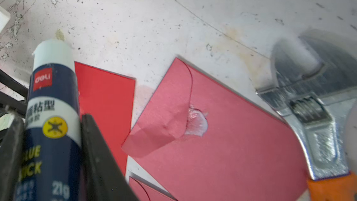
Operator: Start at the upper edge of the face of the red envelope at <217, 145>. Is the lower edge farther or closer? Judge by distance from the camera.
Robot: Farther.
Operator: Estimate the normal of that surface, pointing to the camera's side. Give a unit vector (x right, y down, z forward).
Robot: [-0.11, 0.27, -0.96]
